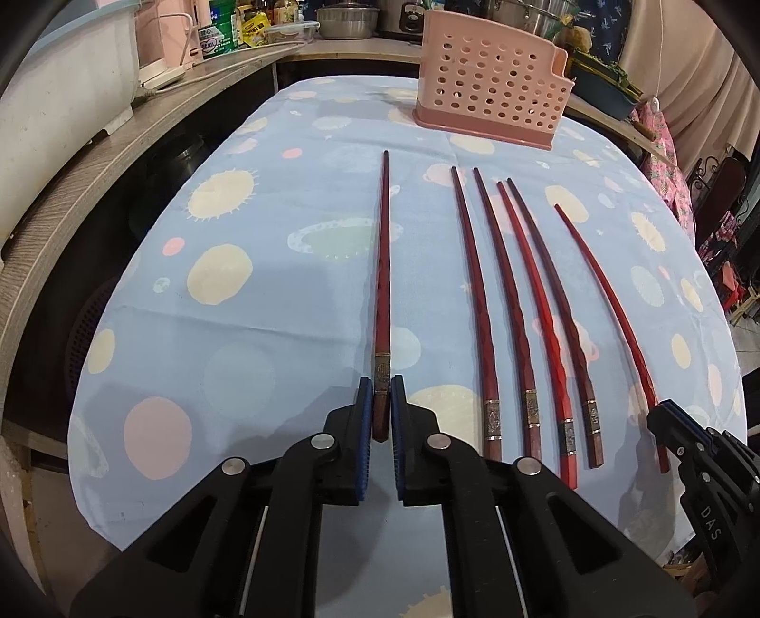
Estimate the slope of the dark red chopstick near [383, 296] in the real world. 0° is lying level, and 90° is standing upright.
1°
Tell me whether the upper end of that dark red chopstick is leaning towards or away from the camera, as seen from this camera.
away from the camera
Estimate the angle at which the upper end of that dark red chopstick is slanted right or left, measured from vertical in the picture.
1° right
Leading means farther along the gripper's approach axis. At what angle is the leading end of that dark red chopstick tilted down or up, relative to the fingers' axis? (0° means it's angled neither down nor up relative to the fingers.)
43° up
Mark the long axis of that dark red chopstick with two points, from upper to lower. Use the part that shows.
[385, 150] and [381, 442]
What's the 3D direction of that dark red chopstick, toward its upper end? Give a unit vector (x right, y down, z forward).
(0.02, -0.85, 0.53)
